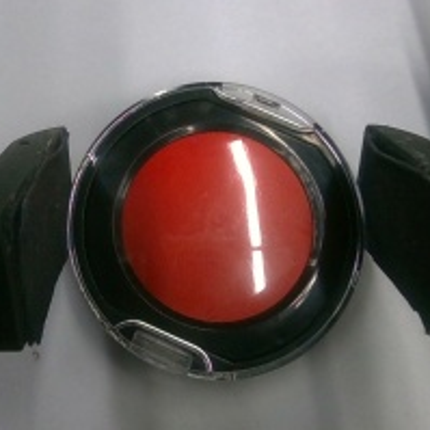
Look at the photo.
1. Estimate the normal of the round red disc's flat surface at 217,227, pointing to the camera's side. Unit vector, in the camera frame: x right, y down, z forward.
(0.07, -0.20, -0.98)
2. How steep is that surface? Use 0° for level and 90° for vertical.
1°.
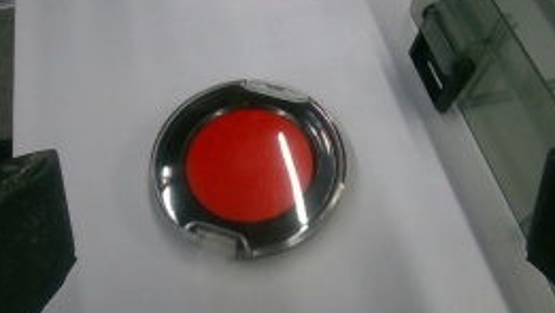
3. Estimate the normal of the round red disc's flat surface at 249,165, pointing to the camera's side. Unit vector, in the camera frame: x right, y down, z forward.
(0.01, -0.45, -0.89)
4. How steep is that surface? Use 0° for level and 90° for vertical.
2°.
